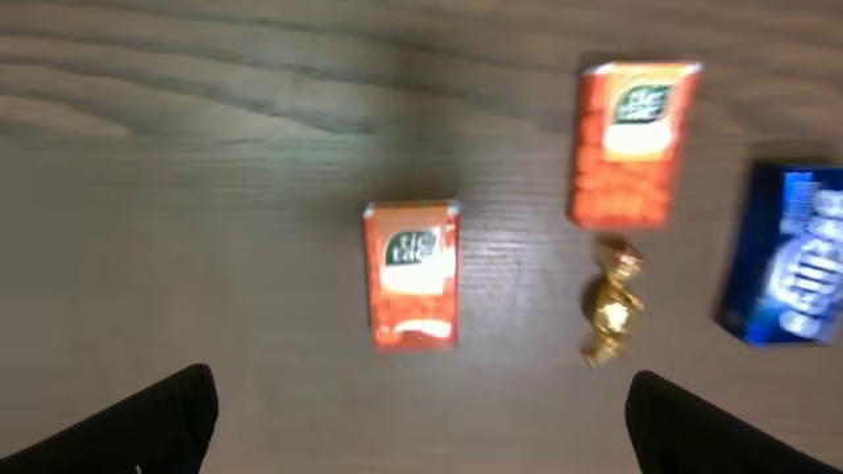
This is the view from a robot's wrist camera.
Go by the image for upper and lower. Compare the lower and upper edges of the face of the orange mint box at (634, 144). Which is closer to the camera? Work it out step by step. Normal (right, down, forward): x=0.03, y=0.31, z=-0.95
Result: Upper.
